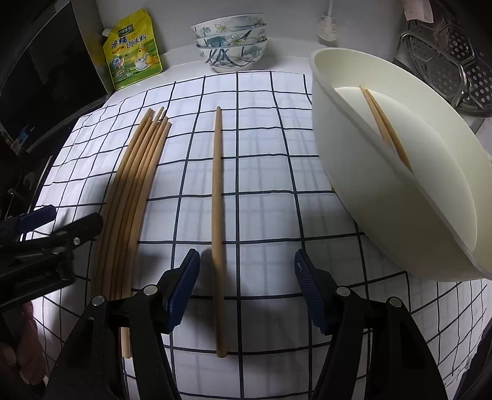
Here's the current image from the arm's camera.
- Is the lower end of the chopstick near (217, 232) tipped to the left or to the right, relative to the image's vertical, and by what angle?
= Right by 1 degree
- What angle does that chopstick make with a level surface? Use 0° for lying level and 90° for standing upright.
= 0 degrees
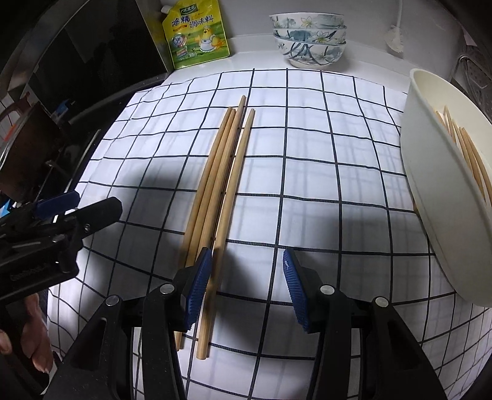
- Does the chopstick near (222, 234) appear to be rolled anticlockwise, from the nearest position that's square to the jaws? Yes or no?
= No
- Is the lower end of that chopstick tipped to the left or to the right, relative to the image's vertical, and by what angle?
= Left by 12 degrees
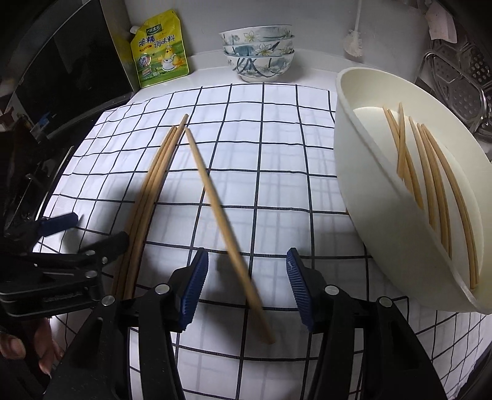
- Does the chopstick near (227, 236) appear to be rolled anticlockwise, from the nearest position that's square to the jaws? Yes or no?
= Yes
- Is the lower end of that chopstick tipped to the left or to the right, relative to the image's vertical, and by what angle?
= Right by 22 degrees
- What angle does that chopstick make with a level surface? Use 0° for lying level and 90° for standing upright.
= 0 degrees
